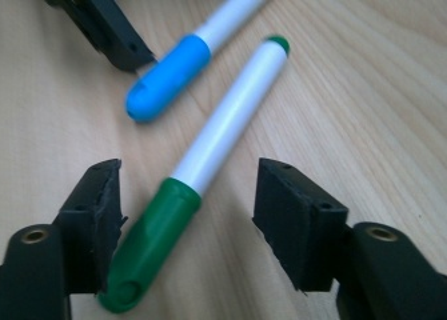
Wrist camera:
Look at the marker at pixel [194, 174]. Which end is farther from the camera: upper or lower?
the upper end

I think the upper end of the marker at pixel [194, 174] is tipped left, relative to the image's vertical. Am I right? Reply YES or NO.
NO

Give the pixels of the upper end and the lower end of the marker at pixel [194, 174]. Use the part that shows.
[281, 37] and [107, 309]

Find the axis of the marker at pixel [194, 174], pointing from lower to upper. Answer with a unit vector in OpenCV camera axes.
[0.46, -0.77, 0.44]

